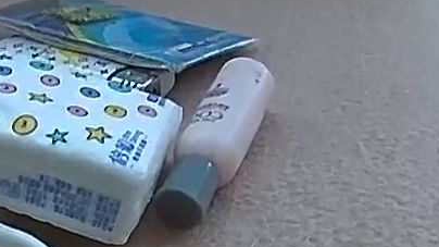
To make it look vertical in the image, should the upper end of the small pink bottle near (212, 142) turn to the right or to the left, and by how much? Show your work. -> Ends: upper (253, 58); lower (172, 226)
Result: Turn it to the left by 26 degrees.
